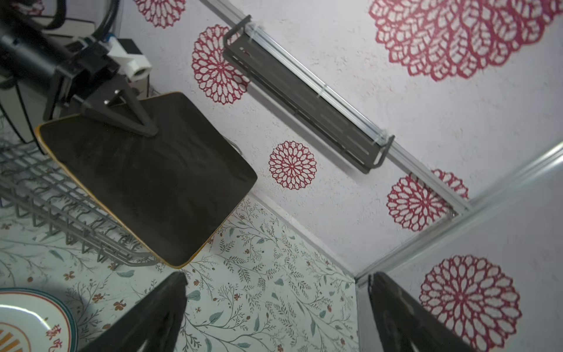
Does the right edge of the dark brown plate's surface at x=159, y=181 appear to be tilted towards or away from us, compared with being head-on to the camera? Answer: away
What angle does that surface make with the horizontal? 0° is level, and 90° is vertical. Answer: 13°
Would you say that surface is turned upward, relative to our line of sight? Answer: yes
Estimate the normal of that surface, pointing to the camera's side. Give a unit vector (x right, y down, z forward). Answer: (0.65, -0.50, -0.58)
